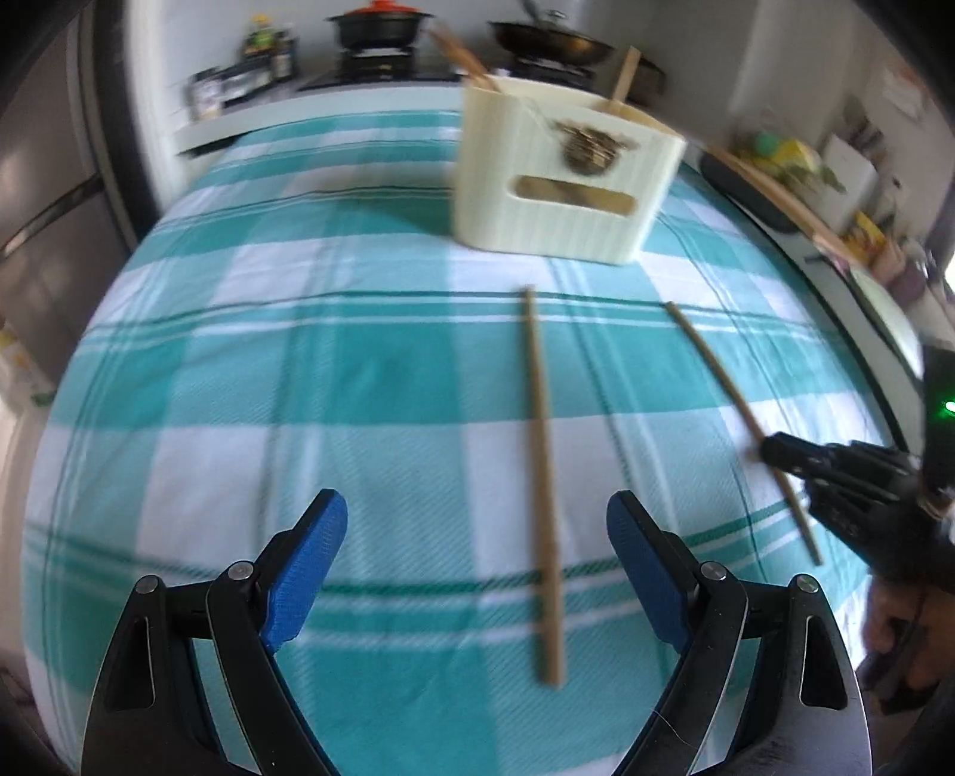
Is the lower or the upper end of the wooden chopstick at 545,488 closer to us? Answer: The lower end.
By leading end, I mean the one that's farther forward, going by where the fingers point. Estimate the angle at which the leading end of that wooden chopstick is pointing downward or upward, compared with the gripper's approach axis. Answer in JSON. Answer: {"direction": "up", "degrees": 40}
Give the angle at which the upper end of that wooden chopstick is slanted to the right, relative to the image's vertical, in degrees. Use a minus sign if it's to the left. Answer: -3
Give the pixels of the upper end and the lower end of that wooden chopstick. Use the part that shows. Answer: 526,287 and 550,687
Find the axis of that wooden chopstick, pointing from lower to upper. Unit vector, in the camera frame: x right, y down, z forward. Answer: (0.02, -0.82, 0.58)
